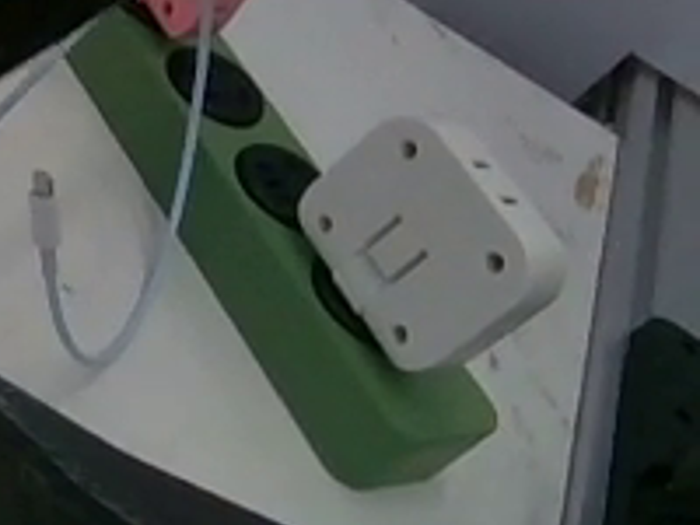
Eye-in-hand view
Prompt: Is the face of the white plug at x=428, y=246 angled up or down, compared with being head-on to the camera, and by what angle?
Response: Down by 6 degrees.

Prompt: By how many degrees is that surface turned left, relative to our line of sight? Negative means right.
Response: 37

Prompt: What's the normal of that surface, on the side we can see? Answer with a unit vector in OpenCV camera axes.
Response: x=-0.63, y=0.09, z=-0.77

